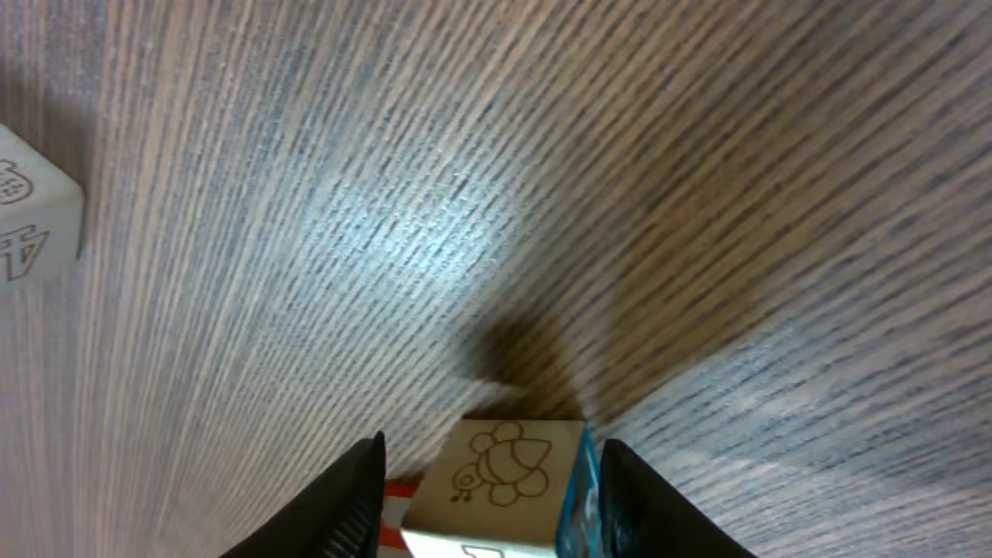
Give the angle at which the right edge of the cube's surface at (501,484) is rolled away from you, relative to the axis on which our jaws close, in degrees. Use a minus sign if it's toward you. -13
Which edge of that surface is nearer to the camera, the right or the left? the right edge
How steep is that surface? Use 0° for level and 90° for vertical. 89°
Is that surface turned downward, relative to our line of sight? nope
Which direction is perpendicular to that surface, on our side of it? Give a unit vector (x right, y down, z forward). (-0.22, -0.89, -0.41)
